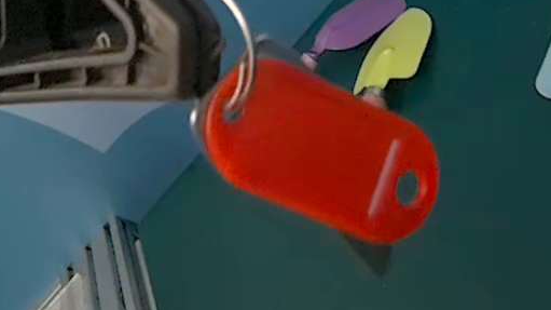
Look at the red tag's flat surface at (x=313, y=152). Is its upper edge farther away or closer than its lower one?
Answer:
closer
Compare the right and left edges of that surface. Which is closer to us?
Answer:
left
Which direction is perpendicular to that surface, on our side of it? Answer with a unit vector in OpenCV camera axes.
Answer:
[0.28, 0.32, -0.90]
